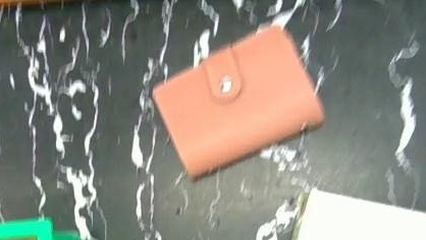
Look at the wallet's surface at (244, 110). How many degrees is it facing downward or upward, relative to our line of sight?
14 deg up
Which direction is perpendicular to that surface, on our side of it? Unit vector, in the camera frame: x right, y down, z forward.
[-0.08, -0.23, -0.97]
